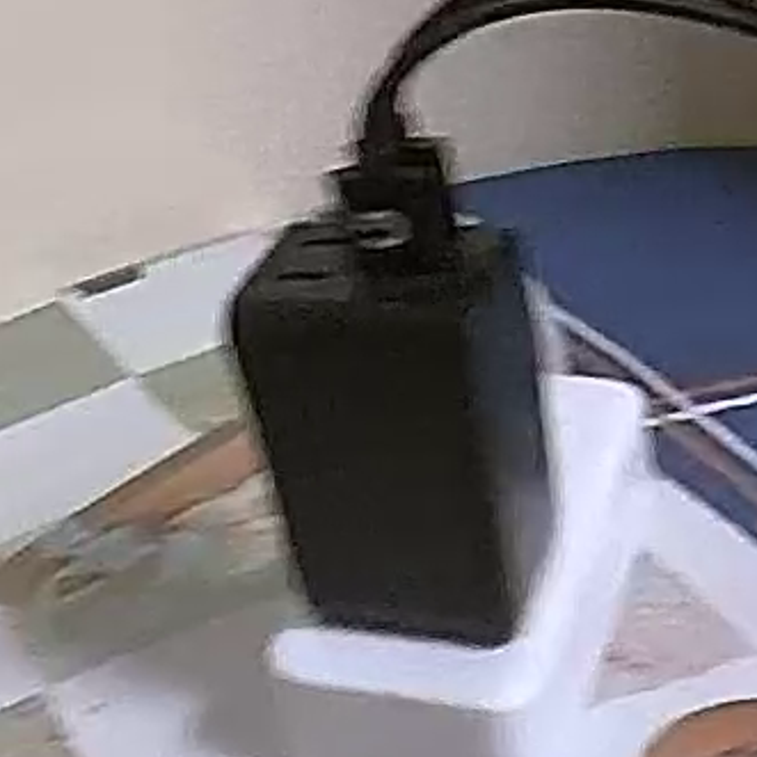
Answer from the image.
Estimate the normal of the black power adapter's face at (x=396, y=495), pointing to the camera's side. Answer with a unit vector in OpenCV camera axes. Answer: (-0.20, 0.51, -0.83)
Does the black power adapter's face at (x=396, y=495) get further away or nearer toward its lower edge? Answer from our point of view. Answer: further away
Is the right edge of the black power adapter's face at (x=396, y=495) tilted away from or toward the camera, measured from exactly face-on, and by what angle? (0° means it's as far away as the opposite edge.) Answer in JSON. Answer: {"direction": "toward", "degrees": 15}
